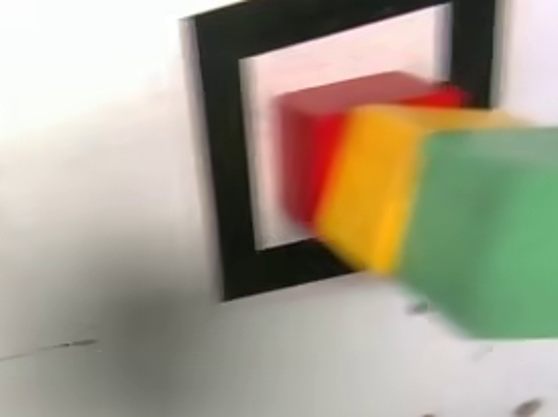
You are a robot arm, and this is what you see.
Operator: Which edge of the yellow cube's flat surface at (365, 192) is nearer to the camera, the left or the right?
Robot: right
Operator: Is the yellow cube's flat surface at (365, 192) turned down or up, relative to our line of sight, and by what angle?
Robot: 4 degrees up
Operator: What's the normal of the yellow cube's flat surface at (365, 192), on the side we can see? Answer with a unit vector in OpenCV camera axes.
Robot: (-0.93, -0.02, -0.37)
